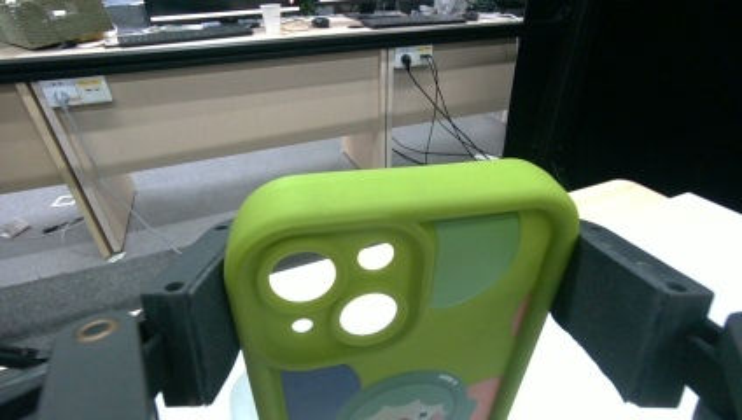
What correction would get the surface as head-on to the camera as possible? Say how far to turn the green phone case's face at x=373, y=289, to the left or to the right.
turn it left by 14 degrees
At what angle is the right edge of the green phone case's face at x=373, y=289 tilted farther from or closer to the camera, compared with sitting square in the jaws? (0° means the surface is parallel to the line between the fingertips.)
farther by 10 degrees
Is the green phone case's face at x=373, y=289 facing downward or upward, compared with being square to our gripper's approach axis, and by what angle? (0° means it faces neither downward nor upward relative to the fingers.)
down by 11 degrees
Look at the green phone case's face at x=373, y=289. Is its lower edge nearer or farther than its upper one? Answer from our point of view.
farther
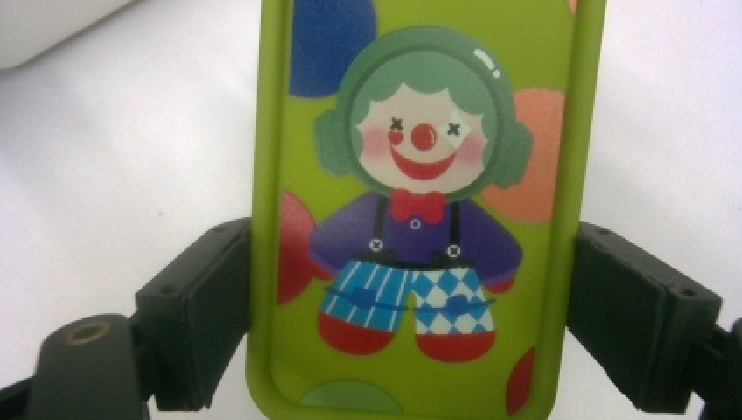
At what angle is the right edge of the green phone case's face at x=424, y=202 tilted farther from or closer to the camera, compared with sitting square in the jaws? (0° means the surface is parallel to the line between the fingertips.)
closer by 3 degrees
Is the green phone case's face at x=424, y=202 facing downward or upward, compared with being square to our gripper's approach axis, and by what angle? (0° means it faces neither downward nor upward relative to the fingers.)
up by 13 degrees
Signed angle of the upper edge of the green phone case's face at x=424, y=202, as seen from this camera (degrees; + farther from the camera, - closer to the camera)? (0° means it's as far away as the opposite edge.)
-4
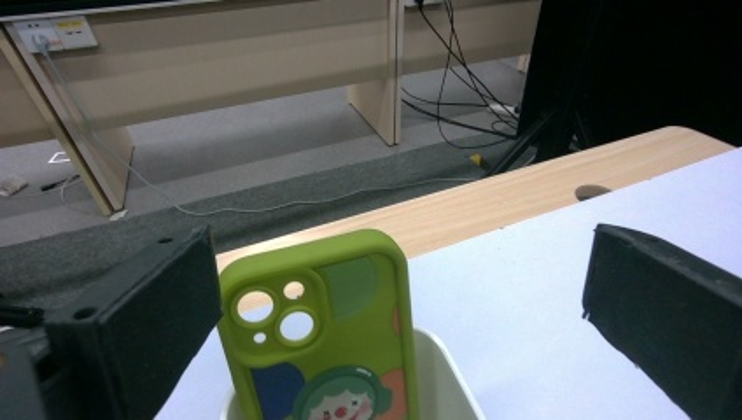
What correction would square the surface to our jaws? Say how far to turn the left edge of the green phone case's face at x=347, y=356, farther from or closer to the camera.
turn it farther from the camera by 19 degrees
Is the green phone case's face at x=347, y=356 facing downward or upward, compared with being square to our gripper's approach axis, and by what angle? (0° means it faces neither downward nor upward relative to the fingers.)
down by 1 degree
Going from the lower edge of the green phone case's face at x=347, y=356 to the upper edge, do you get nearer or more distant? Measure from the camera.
nearer
